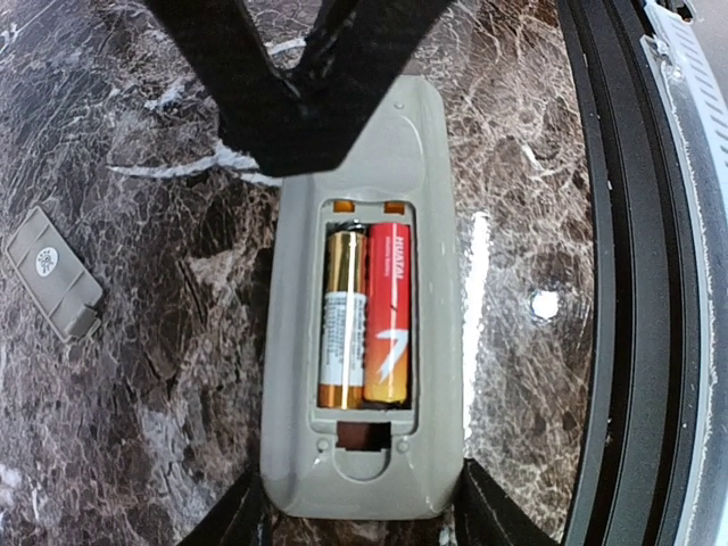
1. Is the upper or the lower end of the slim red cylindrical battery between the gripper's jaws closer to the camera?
Lower.
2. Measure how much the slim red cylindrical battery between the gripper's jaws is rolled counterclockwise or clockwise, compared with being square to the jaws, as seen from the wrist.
4 degrees clockwise.
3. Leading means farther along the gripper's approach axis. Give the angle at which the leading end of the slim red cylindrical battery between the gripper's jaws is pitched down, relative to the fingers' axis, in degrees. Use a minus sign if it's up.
-49
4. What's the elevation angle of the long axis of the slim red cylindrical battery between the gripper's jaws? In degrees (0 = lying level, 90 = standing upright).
1 degree.
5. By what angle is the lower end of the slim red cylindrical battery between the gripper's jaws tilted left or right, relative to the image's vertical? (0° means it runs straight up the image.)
1 degree left.
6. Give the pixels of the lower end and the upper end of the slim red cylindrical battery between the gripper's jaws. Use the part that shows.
x=387, y=402 and x=389, y=223
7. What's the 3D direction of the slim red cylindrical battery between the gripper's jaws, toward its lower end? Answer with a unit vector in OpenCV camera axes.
[-0.03, 0.96, -0.29]
